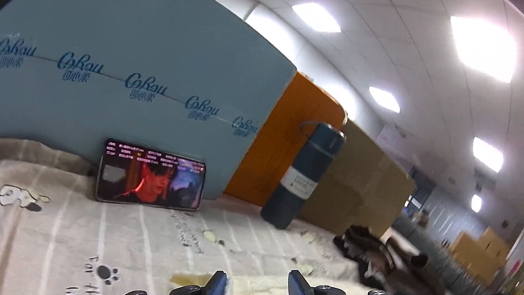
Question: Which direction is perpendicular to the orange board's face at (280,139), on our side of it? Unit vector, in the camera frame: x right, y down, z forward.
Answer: (0.28, 0.32, -0.91)

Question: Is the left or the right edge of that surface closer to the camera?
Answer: the left edge

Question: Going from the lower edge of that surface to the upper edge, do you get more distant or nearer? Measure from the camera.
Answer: nearer

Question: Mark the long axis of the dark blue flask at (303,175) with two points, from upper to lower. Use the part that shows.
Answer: (335,127) and (270,223)

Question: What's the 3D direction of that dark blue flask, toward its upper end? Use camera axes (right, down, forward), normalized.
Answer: (0.52, -0.85, -0.10)

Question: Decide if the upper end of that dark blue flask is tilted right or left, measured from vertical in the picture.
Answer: right

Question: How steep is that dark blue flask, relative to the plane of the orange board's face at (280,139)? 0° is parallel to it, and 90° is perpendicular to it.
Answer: 2°

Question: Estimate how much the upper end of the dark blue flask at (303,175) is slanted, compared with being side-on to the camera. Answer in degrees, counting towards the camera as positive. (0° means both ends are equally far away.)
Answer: 7

